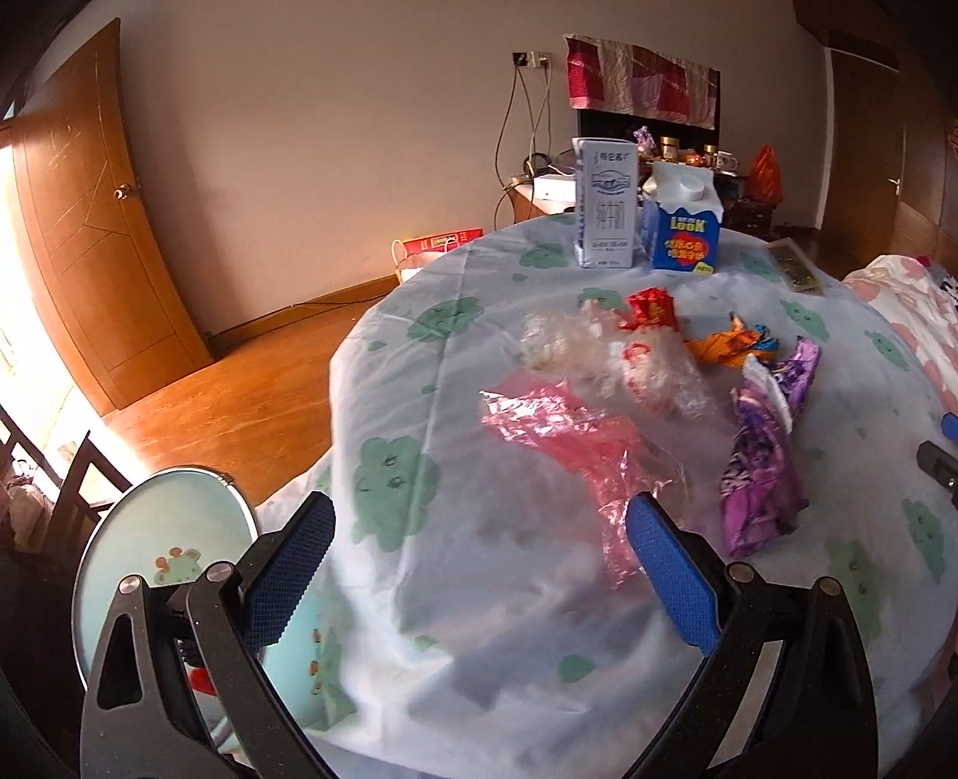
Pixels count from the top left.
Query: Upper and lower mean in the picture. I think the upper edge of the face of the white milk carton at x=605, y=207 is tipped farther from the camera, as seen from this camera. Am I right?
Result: Nope.
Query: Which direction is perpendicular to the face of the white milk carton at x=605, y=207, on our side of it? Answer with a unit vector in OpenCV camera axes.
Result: [-0.01, 0.67, -0.74]
